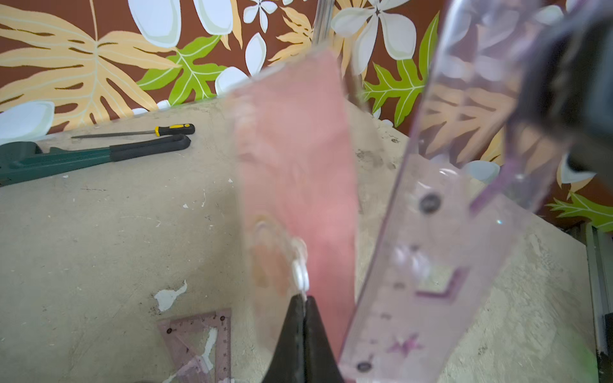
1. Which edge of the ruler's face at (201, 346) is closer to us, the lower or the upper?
Lower.
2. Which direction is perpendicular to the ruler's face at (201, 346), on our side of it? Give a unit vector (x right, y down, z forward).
[0.18, -0.67, -0.72]
